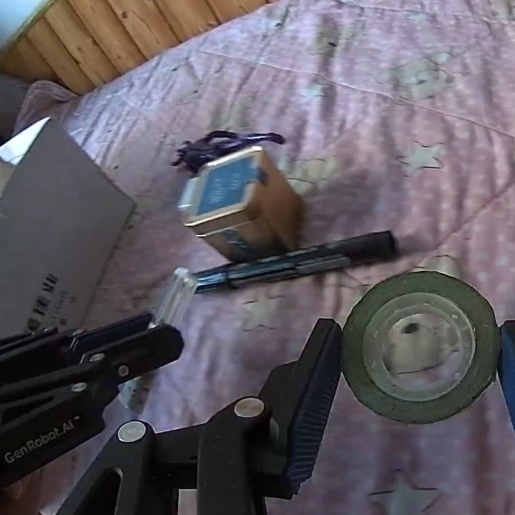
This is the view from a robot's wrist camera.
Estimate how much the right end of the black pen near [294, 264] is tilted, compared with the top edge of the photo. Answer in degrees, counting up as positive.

12

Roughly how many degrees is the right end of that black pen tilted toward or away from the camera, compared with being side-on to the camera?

toward the camera by 27 degrees

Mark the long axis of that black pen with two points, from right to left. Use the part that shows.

[395, 242] and [194, 284]

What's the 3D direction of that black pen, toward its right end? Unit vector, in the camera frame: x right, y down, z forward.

x=0.84, y=-0.19, z=-0.51

